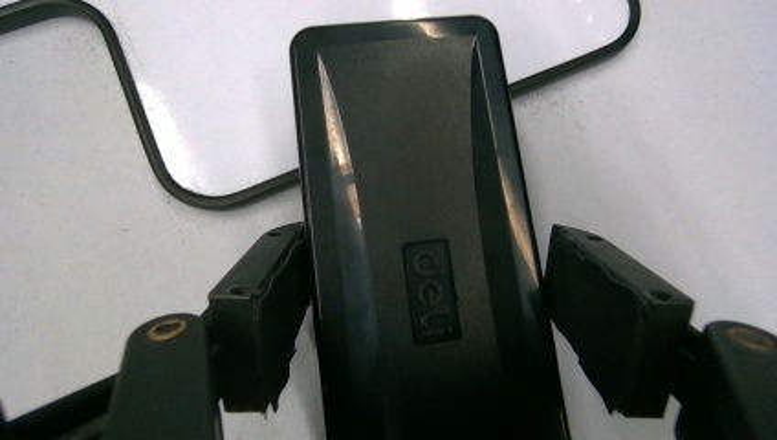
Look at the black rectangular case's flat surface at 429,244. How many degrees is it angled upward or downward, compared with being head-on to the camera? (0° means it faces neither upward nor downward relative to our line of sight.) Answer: 6 degrees upward
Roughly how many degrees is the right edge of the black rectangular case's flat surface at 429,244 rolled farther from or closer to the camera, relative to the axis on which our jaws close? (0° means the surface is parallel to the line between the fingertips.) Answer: 3 degrees farther from the camera
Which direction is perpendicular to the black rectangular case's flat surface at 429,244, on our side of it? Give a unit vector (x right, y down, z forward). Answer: (0.07, -0.17, -0.98)
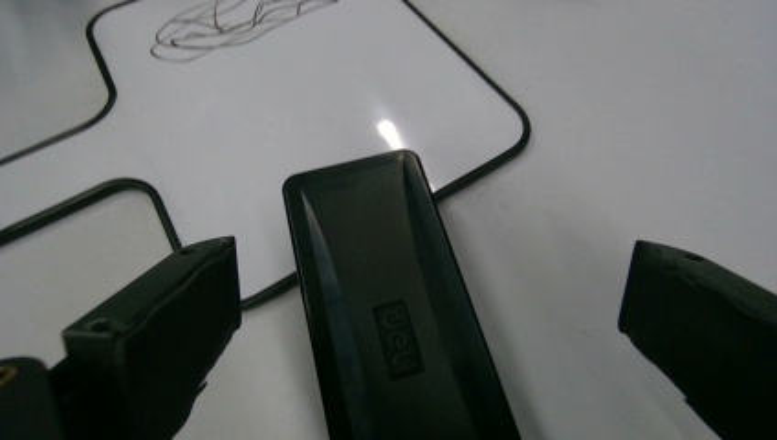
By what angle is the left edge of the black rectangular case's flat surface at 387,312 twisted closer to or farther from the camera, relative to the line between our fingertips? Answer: 1 degree farther from the camera
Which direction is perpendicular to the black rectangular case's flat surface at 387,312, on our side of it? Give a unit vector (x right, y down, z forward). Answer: (-0.01, -0.42, -0.91)
